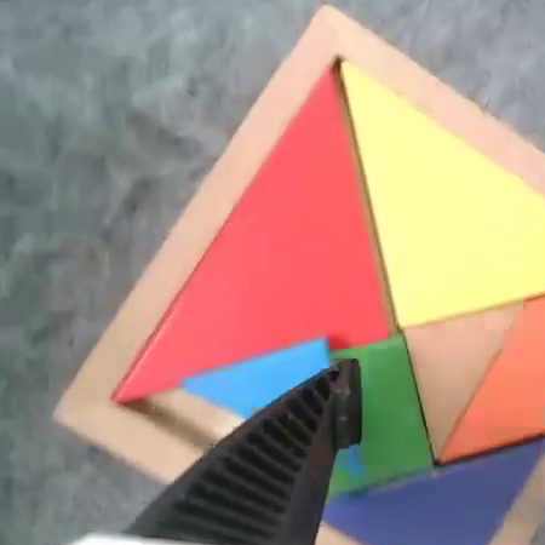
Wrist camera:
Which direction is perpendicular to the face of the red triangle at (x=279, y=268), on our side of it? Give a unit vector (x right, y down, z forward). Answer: [-0.14, -0.03, -0.99]
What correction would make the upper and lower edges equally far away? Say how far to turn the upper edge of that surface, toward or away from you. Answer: Turn it toward me by 2°
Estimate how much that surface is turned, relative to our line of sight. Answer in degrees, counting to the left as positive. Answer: 7
